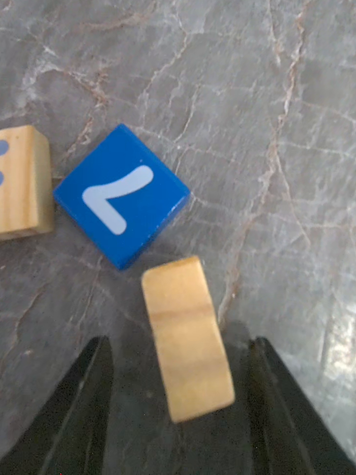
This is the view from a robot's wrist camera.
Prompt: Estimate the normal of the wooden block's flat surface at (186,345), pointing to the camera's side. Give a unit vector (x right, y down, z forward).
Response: x=0.00, y=-0.08, z=-1.00

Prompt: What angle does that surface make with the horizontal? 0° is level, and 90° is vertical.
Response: 1°

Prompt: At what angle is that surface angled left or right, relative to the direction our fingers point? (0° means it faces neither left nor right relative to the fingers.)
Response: 0°

